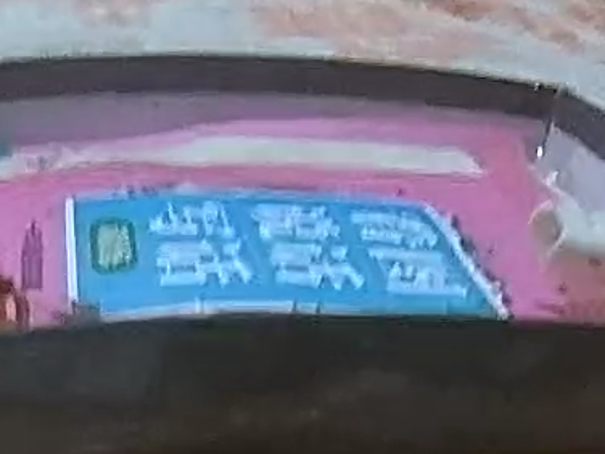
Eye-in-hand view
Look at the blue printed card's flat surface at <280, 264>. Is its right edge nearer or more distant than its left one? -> More distant.
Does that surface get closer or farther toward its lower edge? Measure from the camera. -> Closer.
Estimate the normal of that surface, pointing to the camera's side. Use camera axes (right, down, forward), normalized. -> [0.16, -0.89, -0.42]
